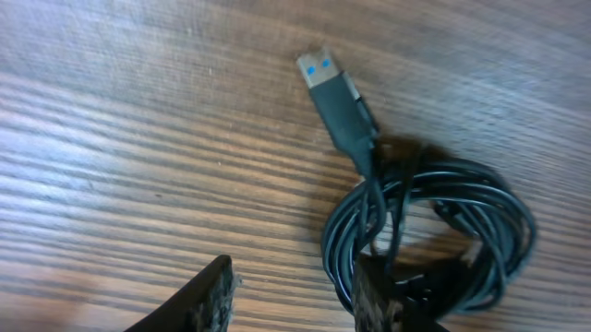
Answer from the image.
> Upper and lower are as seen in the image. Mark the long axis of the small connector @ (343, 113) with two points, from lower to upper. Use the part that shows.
(375, 173) and (309, 50)
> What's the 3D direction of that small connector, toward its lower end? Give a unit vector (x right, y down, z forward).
x=0.50, y=0.82, z=0.27
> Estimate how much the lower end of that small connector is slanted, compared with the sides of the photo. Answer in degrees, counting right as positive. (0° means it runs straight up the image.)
28
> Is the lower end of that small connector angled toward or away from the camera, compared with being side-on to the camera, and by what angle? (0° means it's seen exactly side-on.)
Away by 12 degrees
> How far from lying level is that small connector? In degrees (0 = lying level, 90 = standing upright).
8 degrees
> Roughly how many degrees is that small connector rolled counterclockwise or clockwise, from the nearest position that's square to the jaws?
Counterclockwise by 31 degrees
